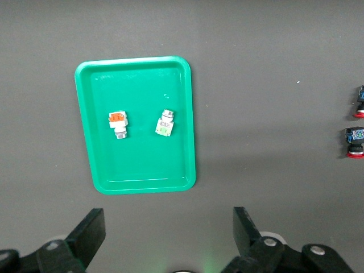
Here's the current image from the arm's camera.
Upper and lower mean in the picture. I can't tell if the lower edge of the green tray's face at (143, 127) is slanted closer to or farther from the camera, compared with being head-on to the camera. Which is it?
Farther.
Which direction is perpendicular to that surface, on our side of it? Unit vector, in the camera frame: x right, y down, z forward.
[0.00, 0.25, -0.97]
